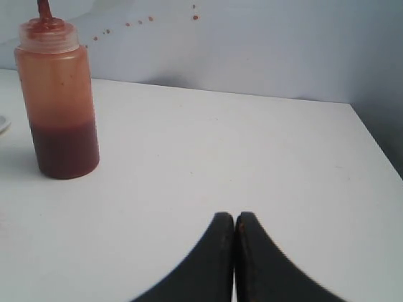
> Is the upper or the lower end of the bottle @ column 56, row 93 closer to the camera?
The upper end.
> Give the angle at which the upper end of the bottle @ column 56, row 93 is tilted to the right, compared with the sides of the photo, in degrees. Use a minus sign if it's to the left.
-8
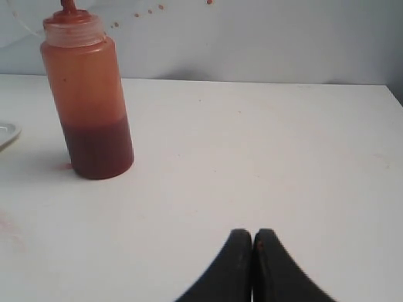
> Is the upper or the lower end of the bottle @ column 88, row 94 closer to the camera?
The upper end.
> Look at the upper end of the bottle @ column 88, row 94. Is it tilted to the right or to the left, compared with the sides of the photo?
To the left.
